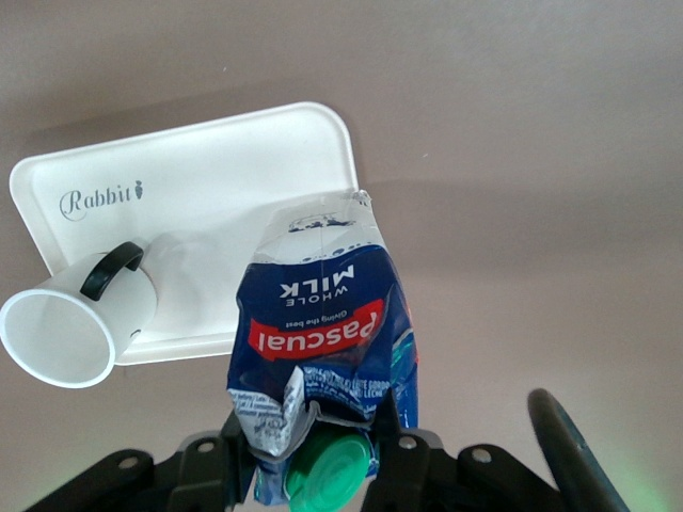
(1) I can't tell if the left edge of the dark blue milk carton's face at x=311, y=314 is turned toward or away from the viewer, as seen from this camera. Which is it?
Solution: away from the viewer
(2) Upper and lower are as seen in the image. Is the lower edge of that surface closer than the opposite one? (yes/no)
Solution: yes
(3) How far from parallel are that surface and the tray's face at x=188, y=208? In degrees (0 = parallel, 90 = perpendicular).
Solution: 76 deg
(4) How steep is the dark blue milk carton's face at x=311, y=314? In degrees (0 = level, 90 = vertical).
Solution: 76 deg
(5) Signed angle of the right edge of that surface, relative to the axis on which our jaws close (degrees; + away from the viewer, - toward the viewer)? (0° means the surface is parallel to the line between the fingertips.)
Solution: -4
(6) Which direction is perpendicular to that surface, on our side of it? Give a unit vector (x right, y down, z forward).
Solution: (-0.09, -0.80, -0.60)
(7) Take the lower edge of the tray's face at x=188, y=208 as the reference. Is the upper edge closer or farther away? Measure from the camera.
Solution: closer
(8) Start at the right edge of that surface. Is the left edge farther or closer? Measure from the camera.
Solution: farther
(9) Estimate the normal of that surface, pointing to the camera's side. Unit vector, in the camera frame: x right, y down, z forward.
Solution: (-0.09, 0.40, -0.91)
